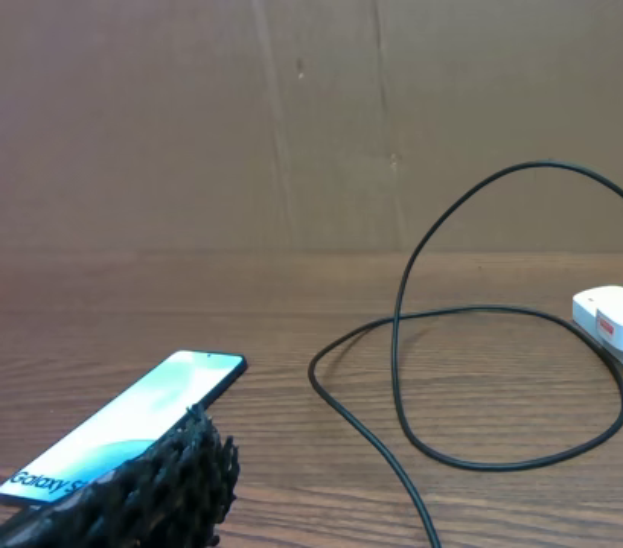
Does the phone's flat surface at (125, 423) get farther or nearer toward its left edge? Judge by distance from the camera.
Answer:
Farther
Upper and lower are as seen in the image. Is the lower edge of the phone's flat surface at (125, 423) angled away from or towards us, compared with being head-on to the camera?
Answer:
Towards
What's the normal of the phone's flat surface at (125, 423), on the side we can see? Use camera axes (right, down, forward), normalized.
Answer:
[-0.20, -0.90, -0.40]
